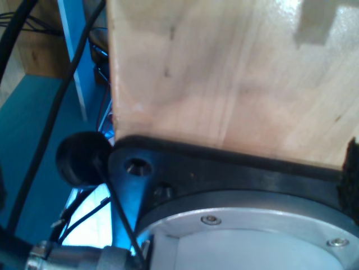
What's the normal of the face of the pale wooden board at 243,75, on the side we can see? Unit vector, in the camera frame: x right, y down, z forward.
x=-0.13, y=0.70, z=-0.71
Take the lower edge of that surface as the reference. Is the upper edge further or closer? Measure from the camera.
Closer.
